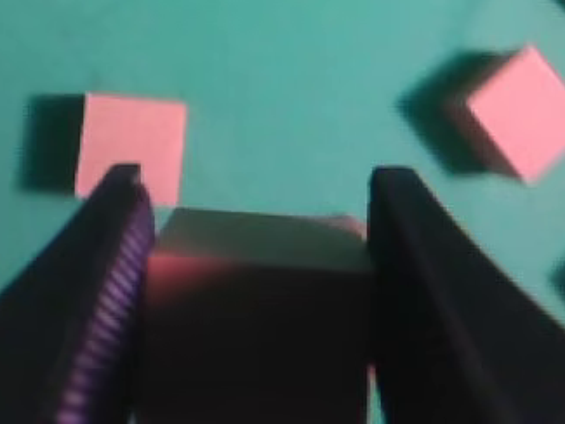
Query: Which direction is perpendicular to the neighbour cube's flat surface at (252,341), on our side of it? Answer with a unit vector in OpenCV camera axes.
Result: (0.04, 0.21, -0.98)
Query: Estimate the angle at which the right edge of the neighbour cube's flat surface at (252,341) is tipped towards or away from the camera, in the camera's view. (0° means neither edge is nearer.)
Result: 0 deg
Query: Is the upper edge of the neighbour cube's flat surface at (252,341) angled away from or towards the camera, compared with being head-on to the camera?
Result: towards the camera
